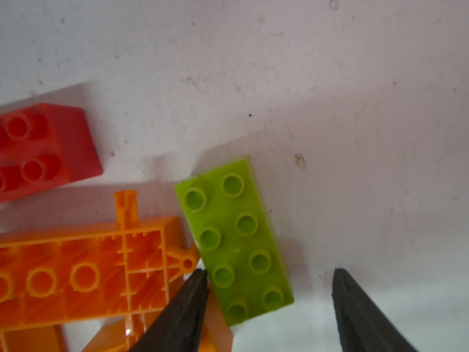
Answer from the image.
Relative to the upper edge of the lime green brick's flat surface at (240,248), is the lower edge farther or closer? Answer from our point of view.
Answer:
Farther.
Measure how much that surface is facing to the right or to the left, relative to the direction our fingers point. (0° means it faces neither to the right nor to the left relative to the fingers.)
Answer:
0°.
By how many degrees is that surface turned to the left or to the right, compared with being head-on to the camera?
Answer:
To the left by 7°.
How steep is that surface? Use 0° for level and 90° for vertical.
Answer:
1°.
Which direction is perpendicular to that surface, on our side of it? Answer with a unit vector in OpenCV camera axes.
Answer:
[-0.14, 0.16, -0.98]
